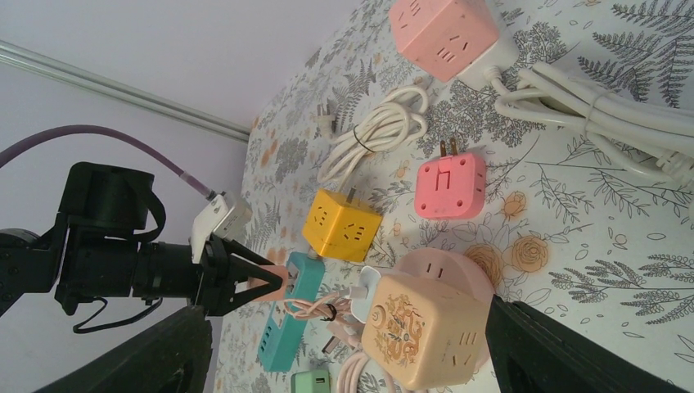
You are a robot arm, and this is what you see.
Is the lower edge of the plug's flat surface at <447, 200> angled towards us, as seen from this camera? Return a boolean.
true

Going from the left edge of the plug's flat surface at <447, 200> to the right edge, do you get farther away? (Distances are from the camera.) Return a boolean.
false

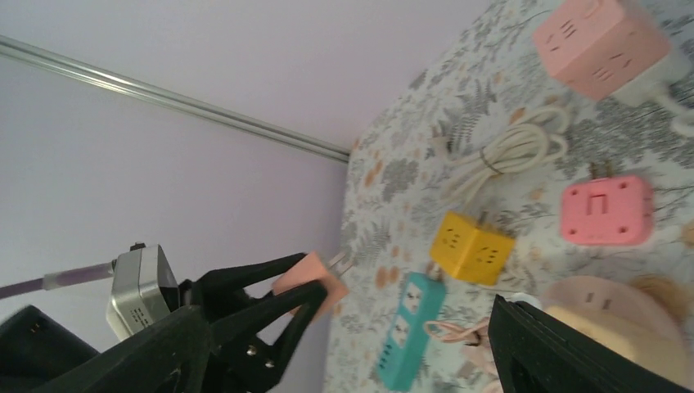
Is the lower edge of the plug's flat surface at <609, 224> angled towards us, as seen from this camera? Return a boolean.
true

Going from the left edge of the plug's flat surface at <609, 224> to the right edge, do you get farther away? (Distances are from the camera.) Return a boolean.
false

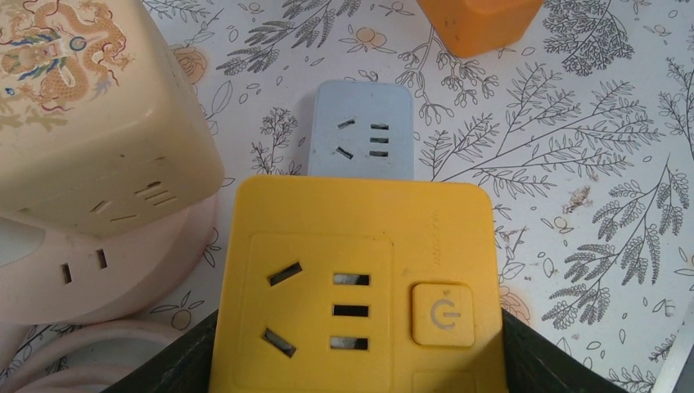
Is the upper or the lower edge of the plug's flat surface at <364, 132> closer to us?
lower

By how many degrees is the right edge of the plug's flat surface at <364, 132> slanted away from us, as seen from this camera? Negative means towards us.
6

